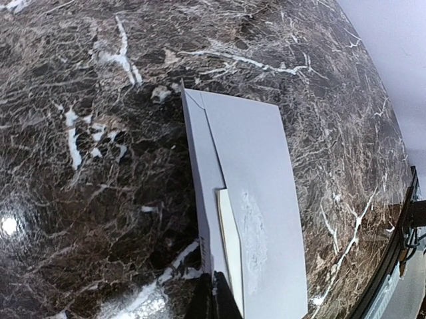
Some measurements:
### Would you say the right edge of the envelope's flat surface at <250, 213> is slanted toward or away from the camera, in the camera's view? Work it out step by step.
Normal (right, down, forward): [0.55, -0.21, -0.81]
Result: away from the camera

